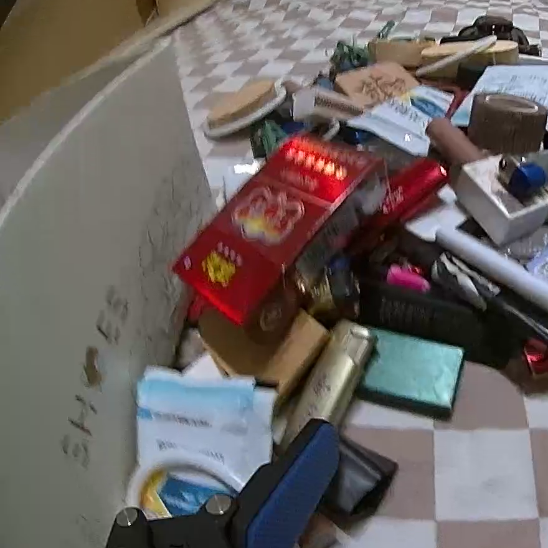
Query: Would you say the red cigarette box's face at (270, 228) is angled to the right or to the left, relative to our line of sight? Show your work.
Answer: Normal (right, down, forward): [-0.40, -0.52, -0.76]
Result: Left
